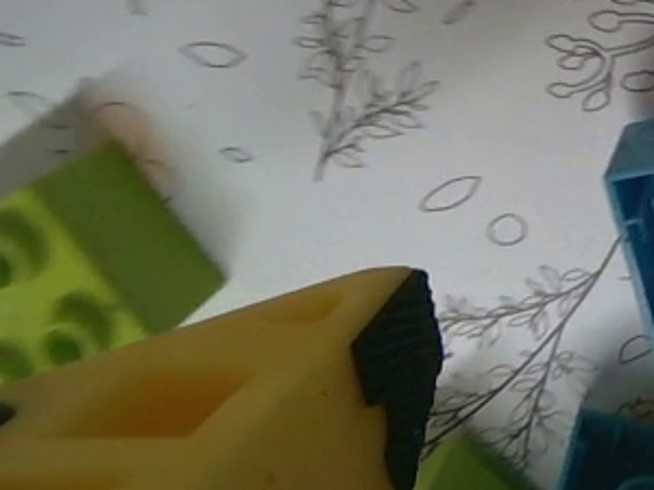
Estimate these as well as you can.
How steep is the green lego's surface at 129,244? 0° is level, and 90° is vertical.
88°

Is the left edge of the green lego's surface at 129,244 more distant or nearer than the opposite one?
nearer

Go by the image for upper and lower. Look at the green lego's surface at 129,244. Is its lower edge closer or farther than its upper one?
closer

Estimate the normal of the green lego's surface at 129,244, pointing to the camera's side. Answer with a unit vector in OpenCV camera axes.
x=0.67, y=-0.39, z=-0.63

